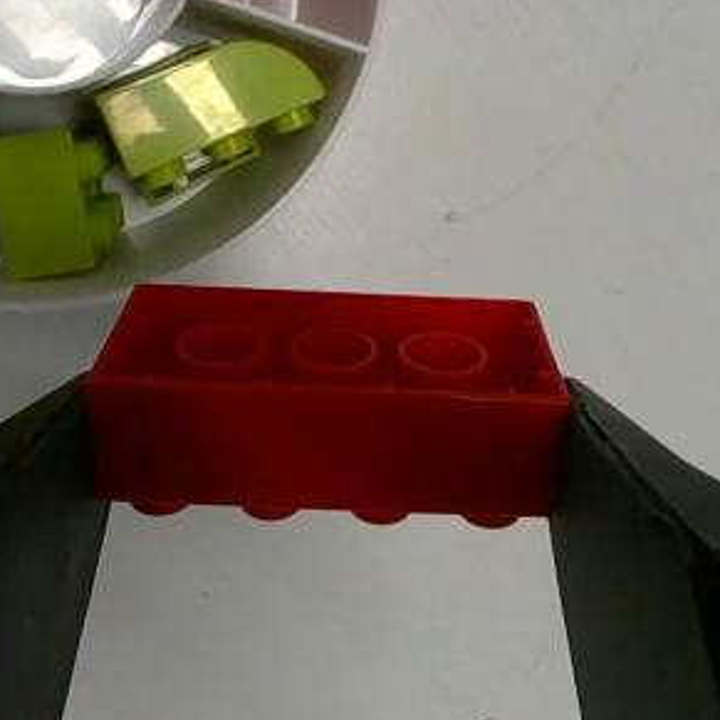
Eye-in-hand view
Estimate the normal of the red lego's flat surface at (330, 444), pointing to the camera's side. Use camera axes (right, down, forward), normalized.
x=0.00, y=0.50, z=-0.86
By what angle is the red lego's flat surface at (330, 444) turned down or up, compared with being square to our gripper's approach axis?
25 degrees up
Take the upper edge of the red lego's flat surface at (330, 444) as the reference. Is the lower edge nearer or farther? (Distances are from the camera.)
Farther
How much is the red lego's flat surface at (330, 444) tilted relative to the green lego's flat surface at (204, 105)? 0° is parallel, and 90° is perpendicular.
24 degrees
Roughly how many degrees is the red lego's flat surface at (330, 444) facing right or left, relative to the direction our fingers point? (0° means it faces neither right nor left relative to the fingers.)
1 degree right
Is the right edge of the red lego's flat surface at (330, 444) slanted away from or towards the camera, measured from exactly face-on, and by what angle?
2 degrees towards the camera
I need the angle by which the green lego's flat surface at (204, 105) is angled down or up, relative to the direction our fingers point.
42 degrees up
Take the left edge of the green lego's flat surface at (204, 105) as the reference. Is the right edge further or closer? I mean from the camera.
Further
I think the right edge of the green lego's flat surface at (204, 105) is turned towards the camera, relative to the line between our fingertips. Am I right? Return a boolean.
False
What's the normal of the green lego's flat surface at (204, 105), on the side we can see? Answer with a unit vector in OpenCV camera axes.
x=0.30, y=0.22, z=-0.93
